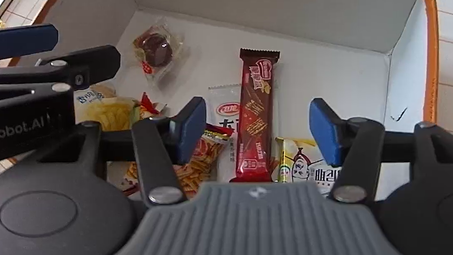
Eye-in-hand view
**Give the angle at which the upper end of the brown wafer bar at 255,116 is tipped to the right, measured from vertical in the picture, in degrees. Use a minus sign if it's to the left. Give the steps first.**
Ends: upper 258,49; lower 253,182
Result: 2

